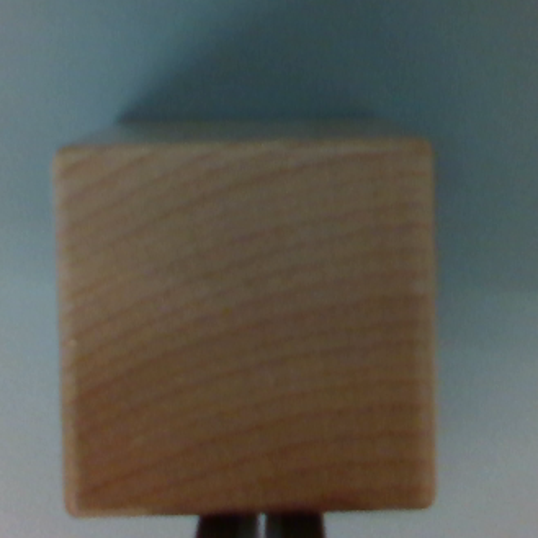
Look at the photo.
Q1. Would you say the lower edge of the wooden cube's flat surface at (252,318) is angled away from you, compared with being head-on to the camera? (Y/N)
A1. Y

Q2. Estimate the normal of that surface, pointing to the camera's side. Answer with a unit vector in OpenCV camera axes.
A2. x=0.01, y=0.21, z=-0.98

